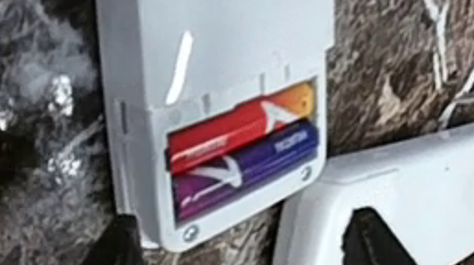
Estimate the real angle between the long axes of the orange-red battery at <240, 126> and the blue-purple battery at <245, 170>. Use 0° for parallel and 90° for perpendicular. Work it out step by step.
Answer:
Ends: right <315, 93>; left <164, 158>
Axis, left to right (right, down, forward): [0.71, -0.31, 0.63]
Other ends: right <318, 134>; left <171, 204>
Other axis, left to right: [0.71, -0.30, 0.63]
Result: 1 degree
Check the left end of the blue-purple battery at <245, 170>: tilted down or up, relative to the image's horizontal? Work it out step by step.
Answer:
Ends: left <171, 204>; right <318, 134>
Result: Down
